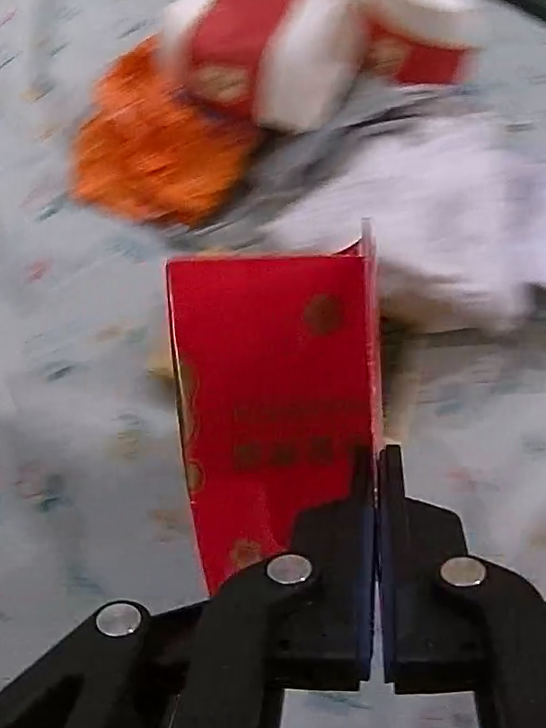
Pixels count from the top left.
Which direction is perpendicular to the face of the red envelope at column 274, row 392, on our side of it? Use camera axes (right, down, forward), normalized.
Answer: [-0.12, 0.18, -0.98]
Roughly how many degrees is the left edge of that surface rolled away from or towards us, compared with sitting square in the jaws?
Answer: towards us by 3 degrees
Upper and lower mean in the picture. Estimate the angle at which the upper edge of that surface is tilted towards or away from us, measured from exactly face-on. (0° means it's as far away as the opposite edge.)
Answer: towards us by 13 degrees
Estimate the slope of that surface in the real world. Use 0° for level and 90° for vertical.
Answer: 33 degrees
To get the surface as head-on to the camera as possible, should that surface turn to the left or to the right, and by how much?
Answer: turn it to the right by 7 degrees
